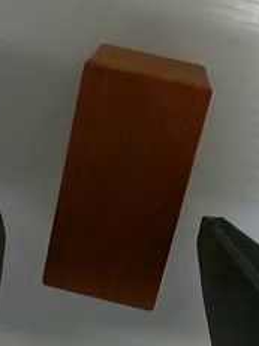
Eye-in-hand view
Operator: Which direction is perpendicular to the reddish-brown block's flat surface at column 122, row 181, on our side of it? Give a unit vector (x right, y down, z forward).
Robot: [-0.07, 0.36, -0.93]
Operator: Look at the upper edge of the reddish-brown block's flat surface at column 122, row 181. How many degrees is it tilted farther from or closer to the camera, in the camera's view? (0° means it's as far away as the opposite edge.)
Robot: 22° closer to the camera.
